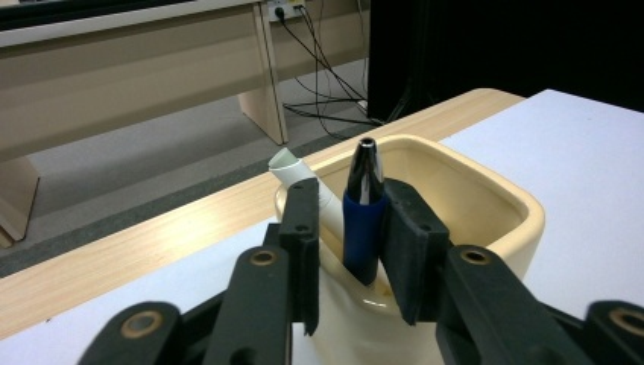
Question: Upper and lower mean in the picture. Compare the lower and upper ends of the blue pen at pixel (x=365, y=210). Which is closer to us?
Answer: The upper end

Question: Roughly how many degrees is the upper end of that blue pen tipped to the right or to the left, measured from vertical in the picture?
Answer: 3° to the right

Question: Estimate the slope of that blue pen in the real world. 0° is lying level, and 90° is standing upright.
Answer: 72°

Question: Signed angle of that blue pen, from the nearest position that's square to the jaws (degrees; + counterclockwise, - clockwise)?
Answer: 0

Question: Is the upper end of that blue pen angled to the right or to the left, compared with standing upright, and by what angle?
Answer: 7° to the right

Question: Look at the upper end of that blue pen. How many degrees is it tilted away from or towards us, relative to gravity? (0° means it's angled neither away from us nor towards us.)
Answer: 17° away from us

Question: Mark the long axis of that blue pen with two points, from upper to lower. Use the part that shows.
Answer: (x=368, y=137) and (x=361, y=284)

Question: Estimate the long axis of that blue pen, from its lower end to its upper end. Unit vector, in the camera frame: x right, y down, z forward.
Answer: x=0.00, y=-0.94, z=-0.33

